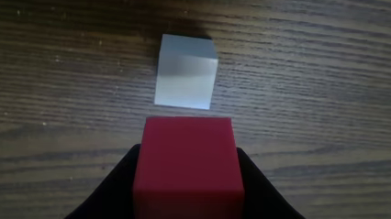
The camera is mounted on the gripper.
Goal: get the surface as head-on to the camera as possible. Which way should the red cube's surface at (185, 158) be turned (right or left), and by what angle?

Turn it left by 3 degrees

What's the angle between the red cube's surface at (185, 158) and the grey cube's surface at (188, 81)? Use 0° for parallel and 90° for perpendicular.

83 degrees

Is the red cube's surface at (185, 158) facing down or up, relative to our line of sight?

Up

